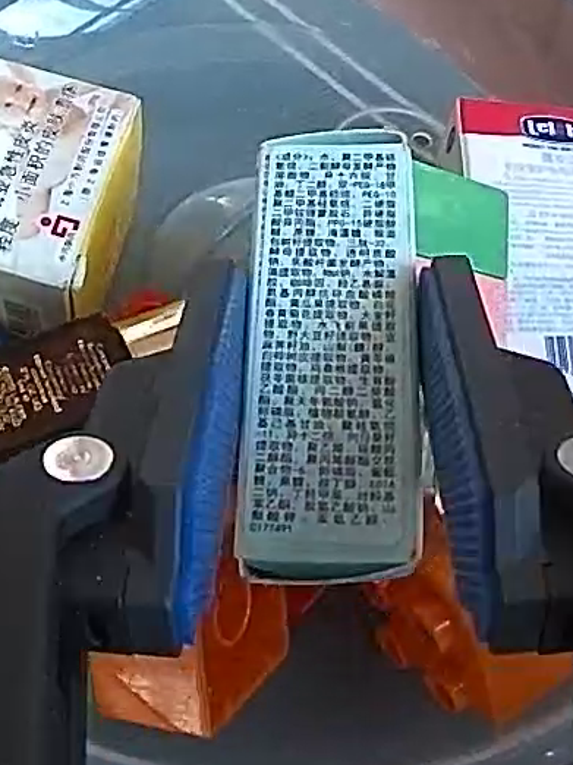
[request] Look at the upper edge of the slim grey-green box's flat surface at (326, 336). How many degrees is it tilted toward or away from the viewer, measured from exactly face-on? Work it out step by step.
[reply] Normal (right, down, forward): (-0.05, -0.24, -0.97)
Result: 17 deg away
